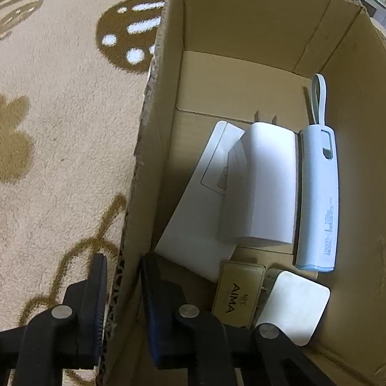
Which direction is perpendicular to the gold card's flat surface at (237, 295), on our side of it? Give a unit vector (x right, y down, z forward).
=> [-0.04, -0.14, -0.99]
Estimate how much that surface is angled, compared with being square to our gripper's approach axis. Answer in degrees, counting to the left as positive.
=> 20
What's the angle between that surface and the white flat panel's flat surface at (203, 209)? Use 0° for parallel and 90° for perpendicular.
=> 11 degrees
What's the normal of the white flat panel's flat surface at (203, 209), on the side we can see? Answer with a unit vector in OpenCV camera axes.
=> [0.12, -0.24, -0.96]
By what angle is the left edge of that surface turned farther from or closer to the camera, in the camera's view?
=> Closer by 9 degrees
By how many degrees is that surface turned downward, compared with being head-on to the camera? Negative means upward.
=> -10
